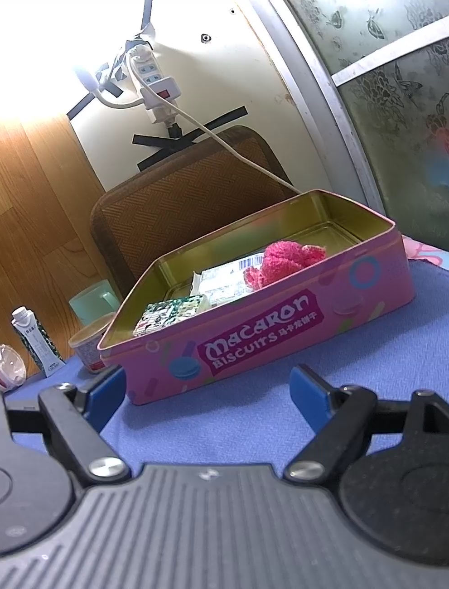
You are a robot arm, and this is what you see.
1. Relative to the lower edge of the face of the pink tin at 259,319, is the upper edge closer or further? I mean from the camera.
closer
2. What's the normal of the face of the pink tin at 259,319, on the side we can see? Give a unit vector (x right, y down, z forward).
x=0.00, y=0.42, z=-0.91
